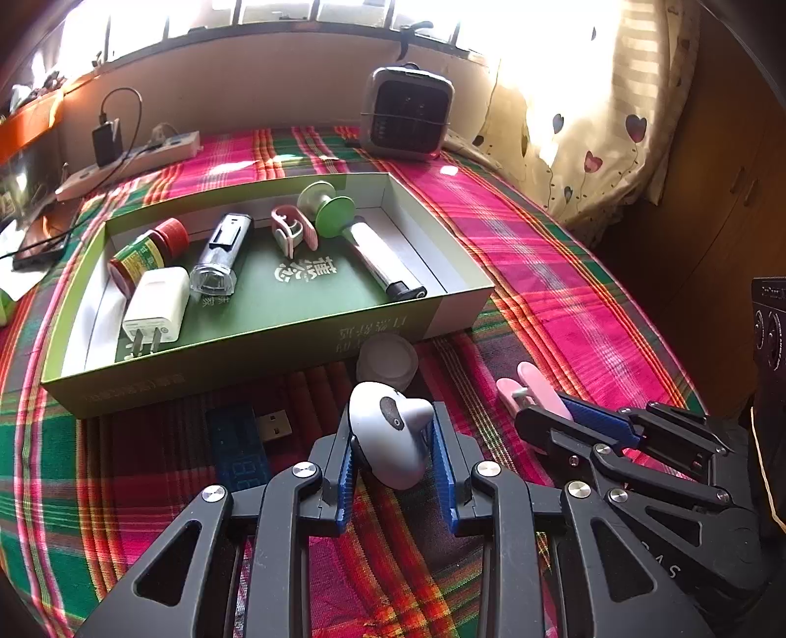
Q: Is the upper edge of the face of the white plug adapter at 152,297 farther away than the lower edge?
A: yes
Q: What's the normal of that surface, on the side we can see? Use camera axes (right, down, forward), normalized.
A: x=0.24, y=-0.65, z=-0.72
